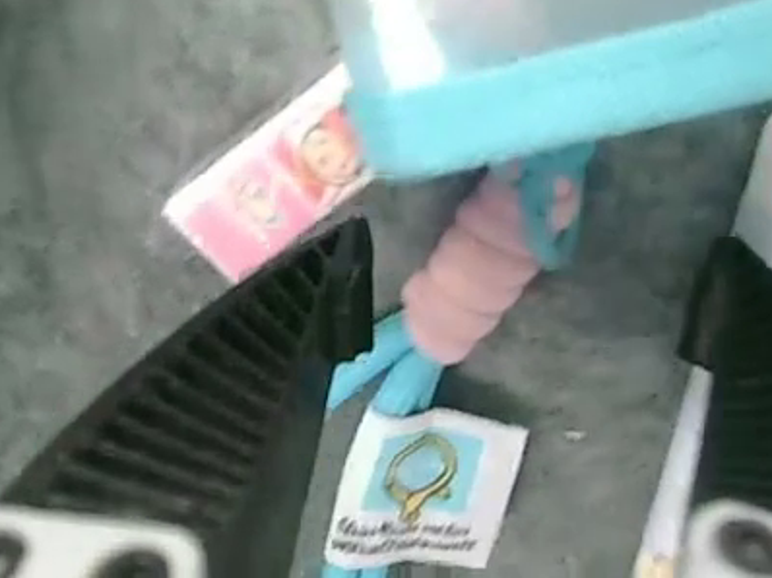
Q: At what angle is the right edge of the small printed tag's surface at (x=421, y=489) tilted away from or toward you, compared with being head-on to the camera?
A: toward by 5 degrees
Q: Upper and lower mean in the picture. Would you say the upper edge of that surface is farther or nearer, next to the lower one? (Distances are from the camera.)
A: nearer
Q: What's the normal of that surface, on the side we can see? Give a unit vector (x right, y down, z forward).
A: (-0.11, 0.43, -0.89)
